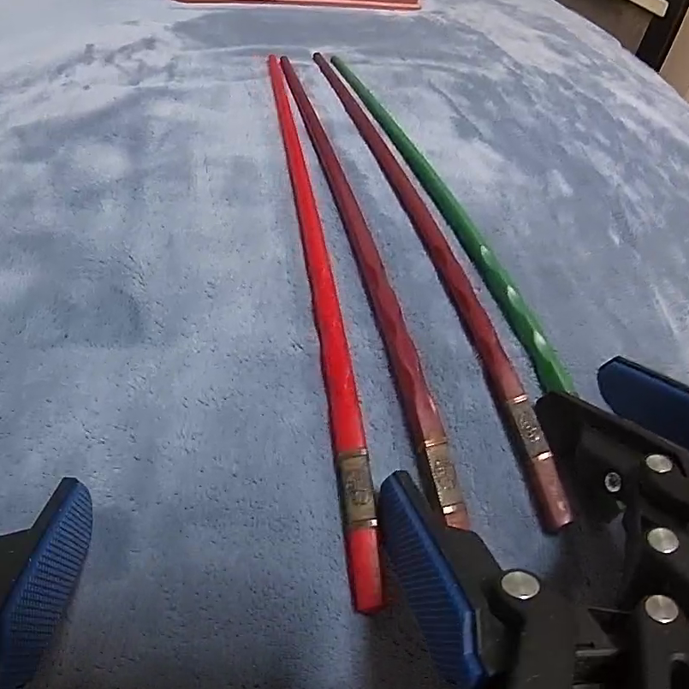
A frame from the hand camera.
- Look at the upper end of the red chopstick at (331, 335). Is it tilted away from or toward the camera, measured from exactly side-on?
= away
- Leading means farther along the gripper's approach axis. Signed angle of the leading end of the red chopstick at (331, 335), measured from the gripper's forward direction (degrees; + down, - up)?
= -42
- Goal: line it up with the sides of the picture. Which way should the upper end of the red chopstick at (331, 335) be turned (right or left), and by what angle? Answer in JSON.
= {"turn": "right", "degrees": 10}
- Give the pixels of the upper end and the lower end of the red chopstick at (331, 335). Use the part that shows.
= (272, 60) and (370, 613)
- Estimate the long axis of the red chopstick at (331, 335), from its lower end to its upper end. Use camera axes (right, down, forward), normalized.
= [-0.16, -0.84, 0.51]
